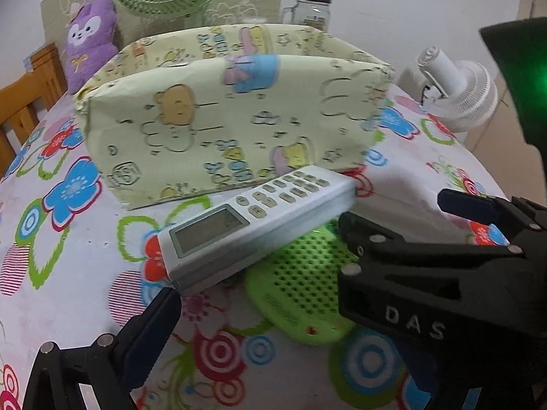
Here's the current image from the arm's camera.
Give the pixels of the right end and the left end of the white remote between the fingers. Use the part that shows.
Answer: 351,174 and 166,272
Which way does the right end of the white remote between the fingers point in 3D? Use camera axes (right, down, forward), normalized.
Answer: [0.84, -0.43, 0.33]
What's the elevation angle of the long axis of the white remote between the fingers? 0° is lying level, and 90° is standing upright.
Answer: 3°
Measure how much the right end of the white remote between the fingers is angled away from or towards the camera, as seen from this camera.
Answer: Away by 18°
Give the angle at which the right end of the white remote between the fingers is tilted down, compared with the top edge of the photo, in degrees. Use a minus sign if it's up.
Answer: -28
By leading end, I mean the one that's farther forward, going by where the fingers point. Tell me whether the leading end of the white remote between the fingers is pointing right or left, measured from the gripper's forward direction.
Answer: Right
